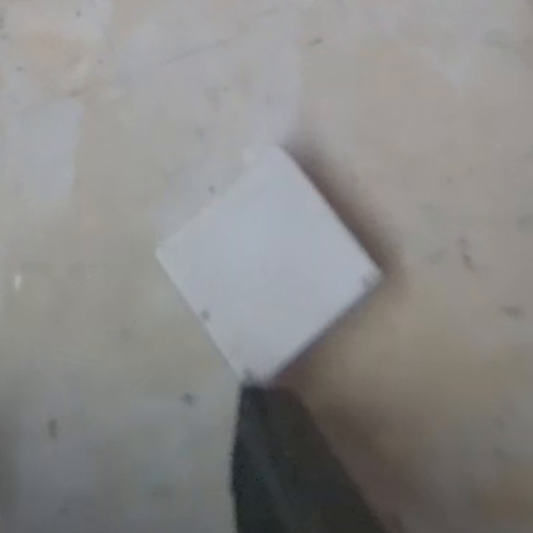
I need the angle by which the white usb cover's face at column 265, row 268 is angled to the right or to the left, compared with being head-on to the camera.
9 deg right

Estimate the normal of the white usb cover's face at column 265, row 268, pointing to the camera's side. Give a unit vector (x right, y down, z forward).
[0.16, -0.01, -0.99]

